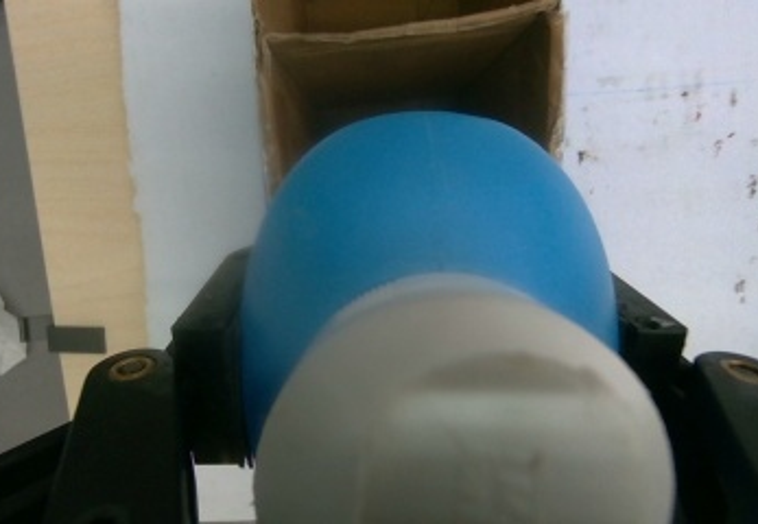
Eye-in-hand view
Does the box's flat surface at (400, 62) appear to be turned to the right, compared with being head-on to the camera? yes
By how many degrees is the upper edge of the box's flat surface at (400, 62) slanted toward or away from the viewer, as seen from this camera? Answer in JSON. {"direction": "toward", "degrees": 77}
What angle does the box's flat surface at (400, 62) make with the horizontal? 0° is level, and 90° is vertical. 90 deg
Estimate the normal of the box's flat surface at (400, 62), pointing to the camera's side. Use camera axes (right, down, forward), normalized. [0.07, 0.98, 0.16]
